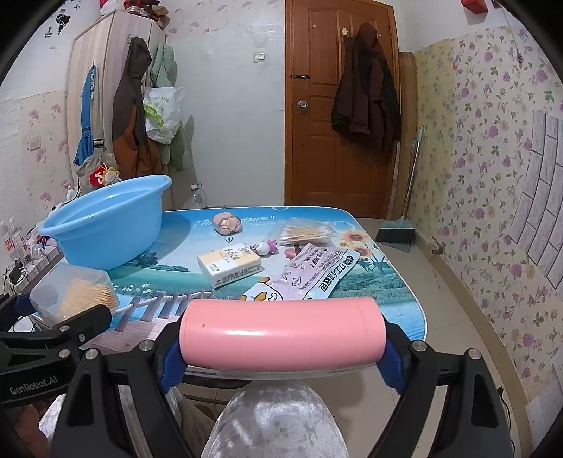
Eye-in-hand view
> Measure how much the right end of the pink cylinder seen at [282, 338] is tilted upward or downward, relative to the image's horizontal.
2 degrees up.
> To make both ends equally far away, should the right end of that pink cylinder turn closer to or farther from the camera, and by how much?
Turn it 3 degrees closer to the camera.
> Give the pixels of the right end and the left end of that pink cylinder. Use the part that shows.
[385, 327] and [179, 333]
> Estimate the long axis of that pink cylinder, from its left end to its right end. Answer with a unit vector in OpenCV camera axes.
(1.00, -0.01, 0.04)
